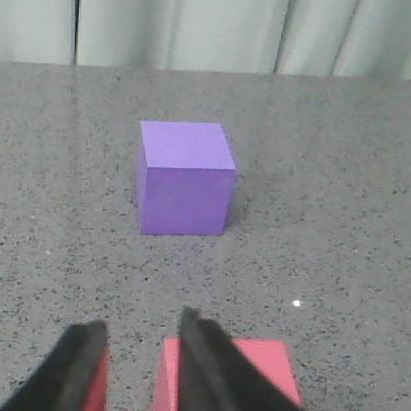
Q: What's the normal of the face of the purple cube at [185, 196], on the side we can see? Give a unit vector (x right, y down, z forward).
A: (0.15, 0.62, -0.77)
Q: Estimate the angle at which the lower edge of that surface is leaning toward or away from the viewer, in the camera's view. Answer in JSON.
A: {"direction": "away", "degrees": 38}
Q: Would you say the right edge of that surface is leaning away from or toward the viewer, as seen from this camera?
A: Away
